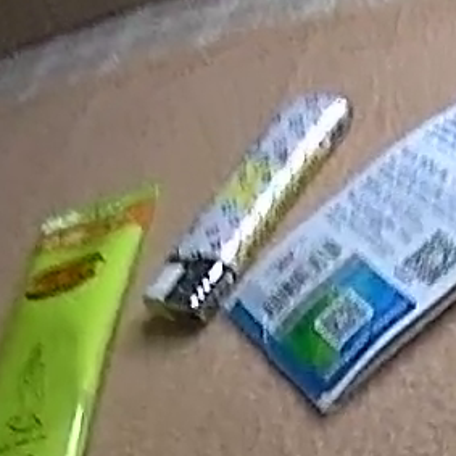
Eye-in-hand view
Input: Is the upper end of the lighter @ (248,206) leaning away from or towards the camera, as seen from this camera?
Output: away
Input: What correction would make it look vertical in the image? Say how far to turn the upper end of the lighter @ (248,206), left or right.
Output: turn it left by 36 degrees
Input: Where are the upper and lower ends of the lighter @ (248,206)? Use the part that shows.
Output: (336,92) and (165,326)
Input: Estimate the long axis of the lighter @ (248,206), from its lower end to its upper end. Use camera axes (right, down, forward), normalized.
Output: (0.52, -0.75, 0.41)
